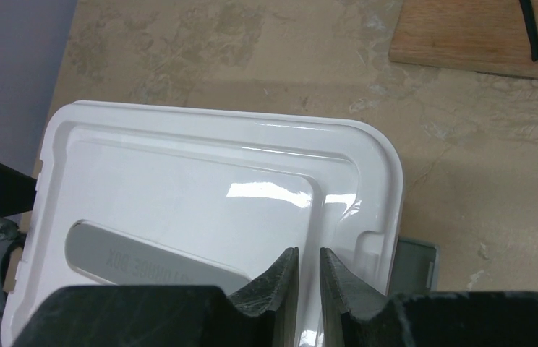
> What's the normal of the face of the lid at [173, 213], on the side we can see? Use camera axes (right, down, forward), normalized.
x=-0.49, y=-0.15, z=-0.86
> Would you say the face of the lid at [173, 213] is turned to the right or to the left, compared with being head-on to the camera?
Left.
